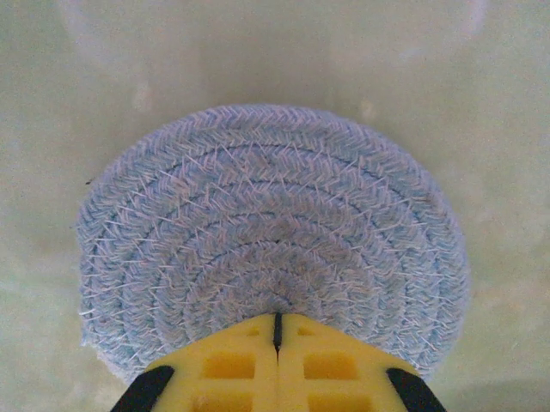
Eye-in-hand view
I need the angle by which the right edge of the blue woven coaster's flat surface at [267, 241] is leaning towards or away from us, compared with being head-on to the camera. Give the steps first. Normal (right, down, forward): (0.03, 0.33, -0.94)
Result: 0°
